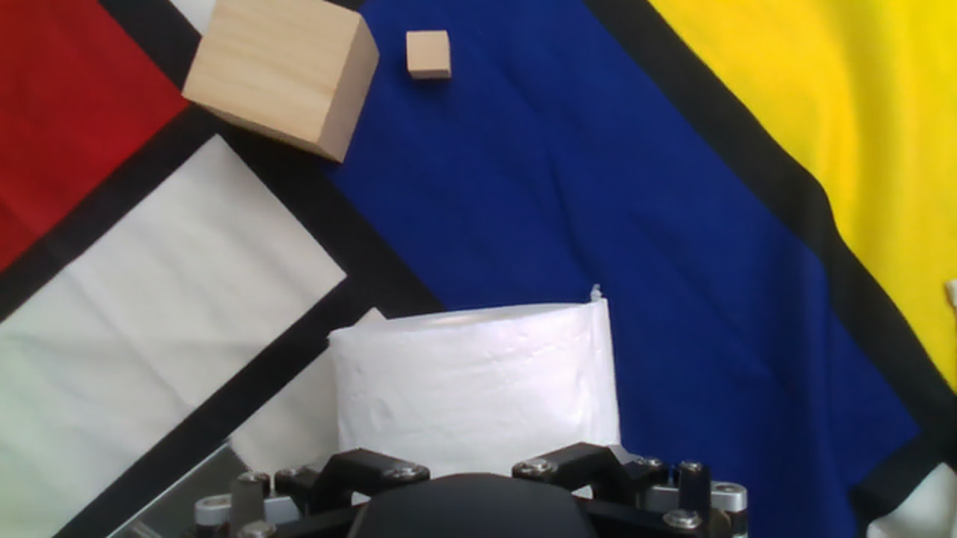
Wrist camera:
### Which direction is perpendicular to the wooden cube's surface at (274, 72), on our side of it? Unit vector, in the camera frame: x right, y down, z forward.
[0.02, 0.01, -1.00]

